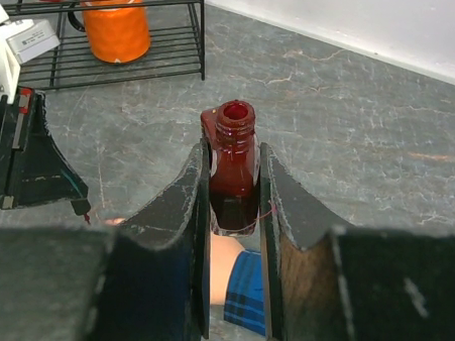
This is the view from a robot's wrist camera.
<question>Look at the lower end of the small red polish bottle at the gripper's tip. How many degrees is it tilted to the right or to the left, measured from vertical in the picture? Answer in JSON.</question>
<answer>{"direction": "right", "degrees": 4}</answer>
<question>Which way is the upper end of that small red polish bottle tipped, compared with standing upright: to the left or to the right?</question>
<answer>Left</answer>
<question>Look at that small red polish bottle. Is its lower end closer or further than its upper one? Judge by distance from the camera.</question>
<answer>Further</answer>
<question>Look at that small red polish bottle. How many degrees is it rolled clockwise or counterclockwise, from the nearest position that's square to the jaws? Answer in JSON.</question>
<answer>{"direction": "CCW", "degrees": 3}</answer>
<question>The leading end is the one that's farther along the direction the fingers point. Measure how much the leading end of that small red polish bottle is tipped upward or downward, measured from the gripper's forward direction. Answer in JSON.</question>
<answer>{"direction": "up", "degrees": 53}</answer>
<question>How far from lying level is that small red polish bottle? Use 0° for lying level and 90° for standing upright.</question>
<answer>52°</answer>
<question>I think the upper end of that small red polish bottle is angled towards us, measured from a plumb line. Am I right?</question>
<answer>No</answer>
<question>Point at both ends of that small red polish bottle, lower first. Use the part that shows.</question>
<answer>(237,236) and (228,100)</answer>
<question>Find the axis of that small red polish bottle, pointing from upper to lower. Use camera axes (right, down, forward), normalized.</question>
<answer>(0.06, 0.92, 0.39)</answer>
